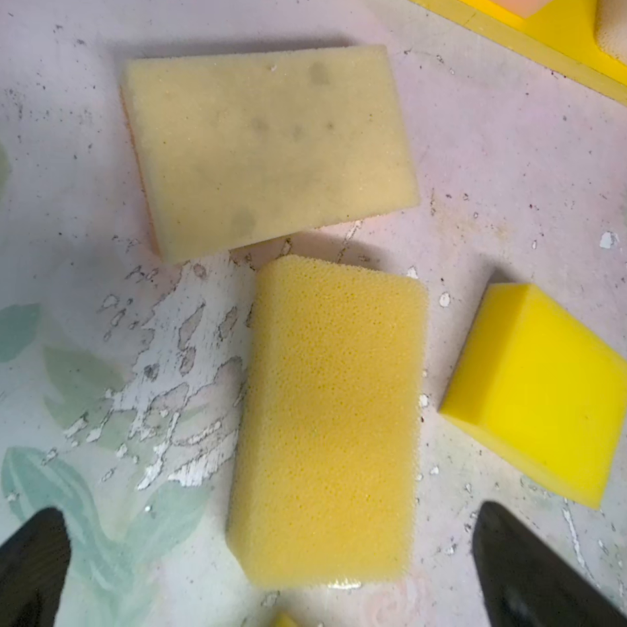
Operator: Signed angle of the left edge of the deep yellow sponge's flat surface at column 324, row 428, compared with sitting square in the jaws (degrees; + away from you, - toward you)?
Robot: -18
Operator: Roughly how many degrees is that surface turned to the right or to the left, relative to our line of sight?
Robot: To the right by 27°.
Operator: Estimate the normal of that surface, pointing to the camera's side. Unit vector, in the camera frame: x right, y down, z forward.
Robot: (0.42, -0.01, -0.91)
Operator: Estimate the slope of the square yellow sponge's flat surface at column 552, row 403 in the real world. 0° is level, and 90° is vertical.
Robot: 1°.
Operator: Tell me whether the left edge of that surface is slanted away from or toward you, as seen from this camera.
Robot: Toward me.
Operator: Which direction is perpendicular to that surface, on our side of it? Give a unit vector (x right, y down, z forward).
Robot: (0.43, 0.03, -0.90)
